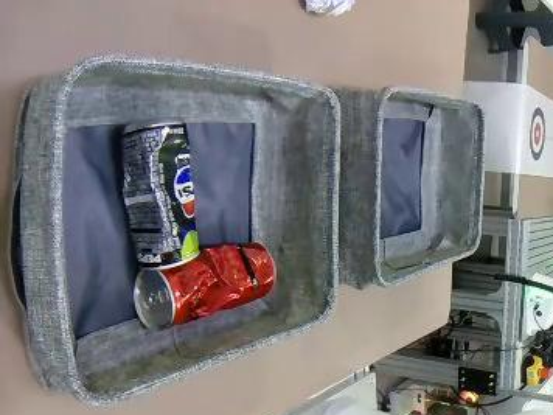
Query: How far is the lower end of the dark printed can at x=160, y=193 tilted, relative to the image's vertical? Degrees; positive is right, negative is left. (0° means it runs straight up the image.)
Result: 5
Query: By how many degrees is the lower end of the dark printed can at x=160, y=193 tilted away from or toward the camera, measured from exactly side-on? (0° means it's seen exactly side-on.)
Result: Away by 6 degrees.
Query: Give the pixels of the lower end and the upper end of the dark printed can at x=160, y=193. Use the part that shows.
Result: x=167, y=266 and x=155, y=119
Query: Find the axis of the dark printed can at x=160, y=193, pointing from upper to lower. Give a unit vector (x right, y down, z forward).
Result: [0.07, 0.99, 0.15]
